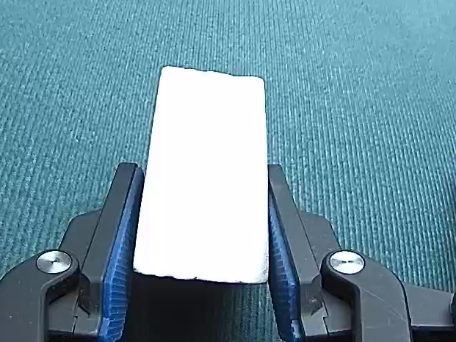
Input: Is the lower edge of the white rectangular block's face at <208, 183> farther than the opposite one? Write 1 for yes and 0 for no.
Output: 0
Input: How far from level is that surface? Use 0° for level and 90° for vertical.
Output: 8°
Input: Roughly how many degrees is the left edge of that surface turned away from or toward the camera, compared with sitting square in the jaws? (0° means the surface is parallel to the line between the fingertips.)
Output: 4° toward
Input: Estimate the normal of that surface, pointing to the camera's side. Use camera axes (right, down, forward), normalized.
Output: [0.14, -0.46, -0.88]
